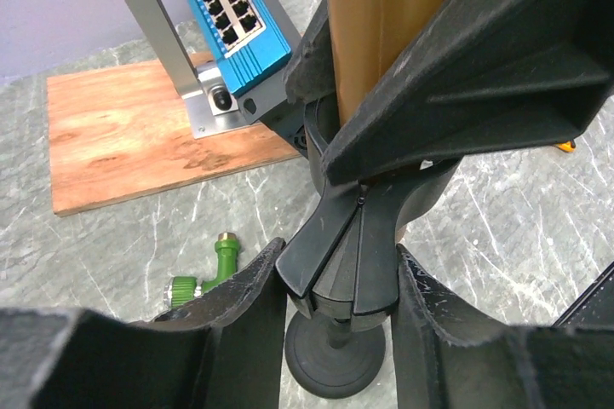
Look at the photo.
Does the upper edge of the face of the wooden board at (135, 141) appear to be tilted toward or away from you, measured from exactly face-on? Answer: away
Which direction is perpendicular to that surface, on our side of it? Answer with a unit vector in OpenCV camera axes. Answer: [-0.01, -0.45, -0.89]
